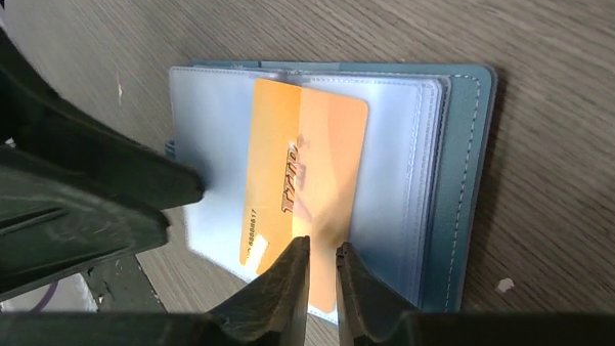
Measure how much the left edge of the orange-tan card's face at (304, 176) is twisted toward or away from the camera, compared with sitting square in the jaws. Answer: Away by 36 deg.
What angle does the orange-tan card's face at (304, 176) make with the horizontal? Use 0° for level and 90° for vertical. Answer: 6 deg.
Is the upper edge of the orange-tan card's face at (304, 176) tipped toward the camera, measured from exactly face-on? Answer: Yep.
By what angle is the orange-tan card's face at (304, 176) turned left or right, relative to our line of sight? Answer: Left by 40 deg.
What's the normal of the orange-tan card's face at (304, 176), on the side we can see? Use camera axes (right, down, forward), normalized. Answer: x=-0.63, y=0.15, z=-0.76
